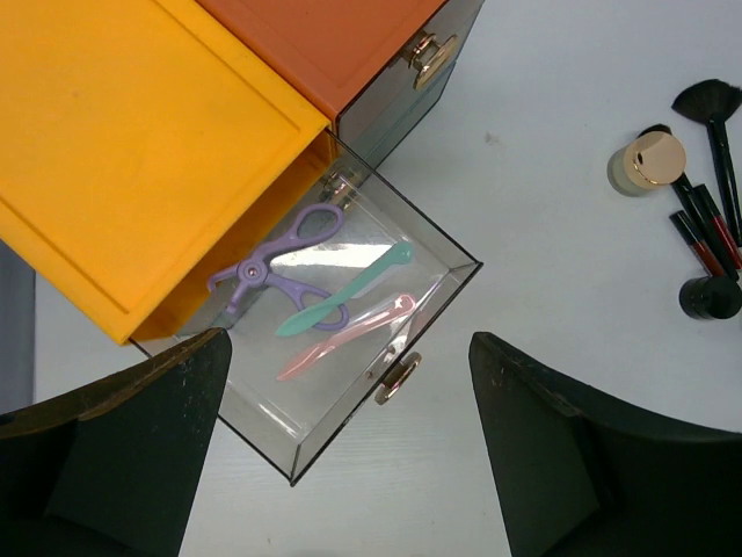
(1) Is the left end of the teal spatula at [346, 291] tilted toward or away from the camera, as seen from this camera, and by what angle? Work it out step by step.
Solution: Ends: left [279, 339]; right [411, 244]
Axis, right to left (right, down, forward): x=-0.80, y=0.58, z=-0.18
Result: Toward the camera by 7°
